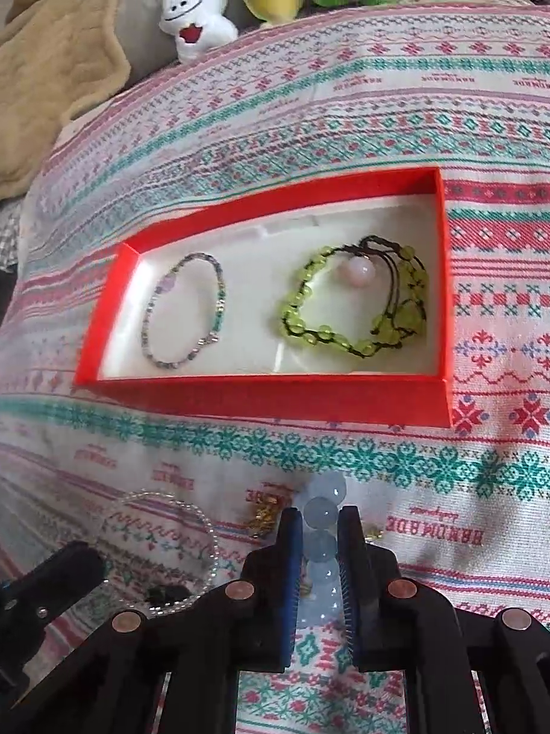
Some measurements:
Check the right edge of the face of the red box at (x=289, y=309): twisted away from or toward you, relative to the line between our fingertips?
Toward.
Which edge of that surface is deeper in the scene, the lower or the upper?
Upper.
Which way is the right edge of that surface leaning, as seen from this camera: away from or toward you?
Toward.
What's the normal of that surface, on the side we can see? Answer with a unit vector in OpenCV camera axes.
[-0.49, -0.28, -0.83]
